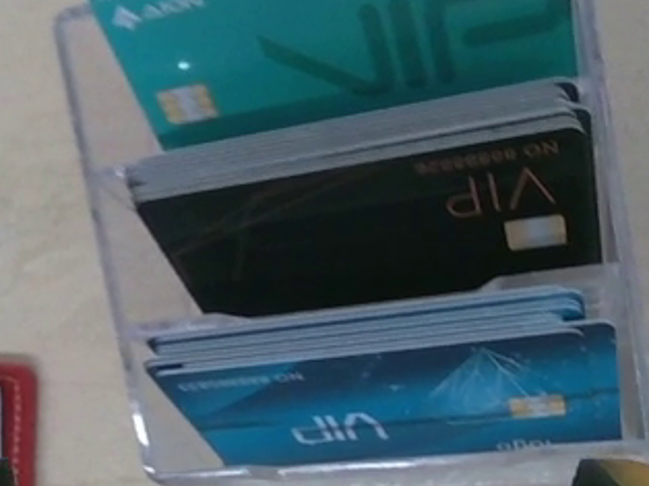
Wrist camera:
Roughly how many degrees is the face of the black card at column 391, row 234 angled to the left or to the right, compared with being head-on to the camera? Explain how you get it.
Normal (right, down, forward): [-0.07, 0.74, -0.67]
Result: 1° left
